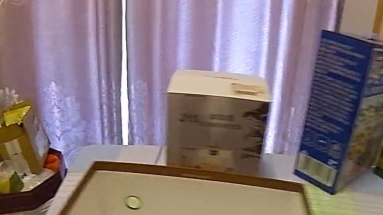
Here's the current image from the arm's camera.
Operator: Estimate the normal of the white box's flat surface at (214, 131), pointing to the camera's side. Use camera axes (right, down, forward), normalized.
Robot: x=-0.08, y=0.32, z=-0.94
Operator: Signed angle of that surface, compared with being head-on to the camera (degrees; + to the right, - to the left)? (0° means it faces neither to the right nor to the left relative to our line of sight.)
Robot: -1
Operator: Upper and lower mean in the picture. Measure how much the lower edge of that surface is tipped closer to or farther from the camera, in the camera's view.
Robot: farther by 23°
